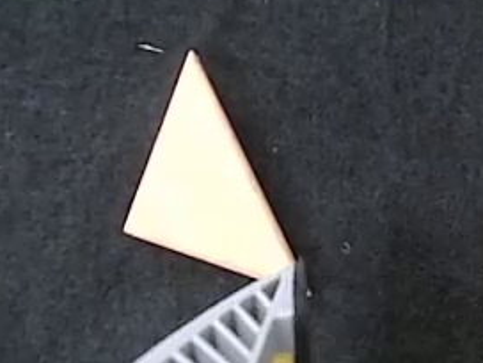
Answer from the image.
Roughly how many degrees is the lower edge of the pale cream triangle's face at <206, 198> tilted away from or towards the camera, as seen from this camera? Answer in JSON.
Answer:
{"direction": "towards", "degrees": 9}
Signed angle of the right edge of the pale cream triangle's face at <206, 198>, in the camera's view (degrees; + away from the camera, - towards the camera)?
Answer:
-11
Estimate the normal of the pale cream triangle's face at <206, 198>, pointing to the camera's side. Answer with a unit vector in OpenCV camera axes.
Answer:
(-0.15, -0.17, -0.97)
